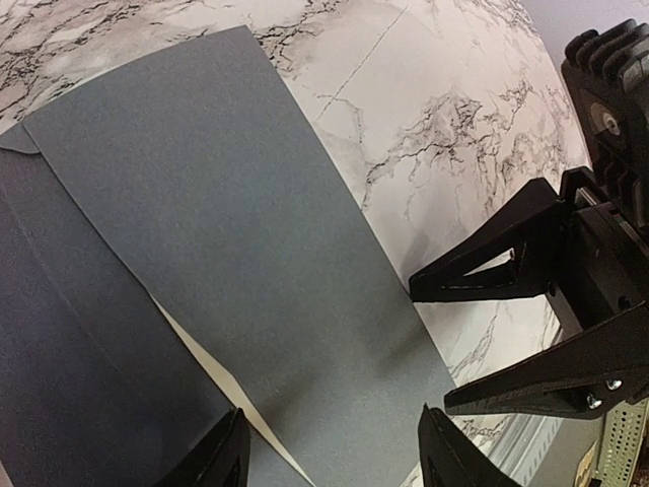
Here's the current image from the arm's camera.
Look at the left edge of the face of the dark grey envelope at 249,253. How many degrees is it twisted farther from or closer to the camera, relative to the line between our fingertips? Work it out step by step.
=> Normal (right, down, forward): (0.53, -0.10, -0.85)
Line between the fingertips: (1.00, -0.02, -0.03)
Result: Closer by 34°
